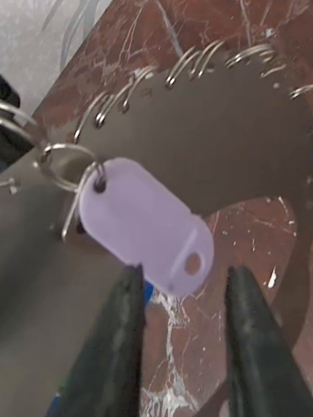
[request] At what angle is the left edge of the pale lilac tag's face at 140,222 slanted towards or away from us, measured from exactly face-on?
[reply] 12° towards
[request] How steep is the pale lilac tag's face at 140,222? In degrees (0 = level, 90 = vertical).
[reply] 64°
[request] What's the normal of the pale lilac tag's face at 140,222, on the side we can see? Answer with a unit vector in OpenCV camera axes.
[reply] x=0.23, y=0.09, z=-0.97
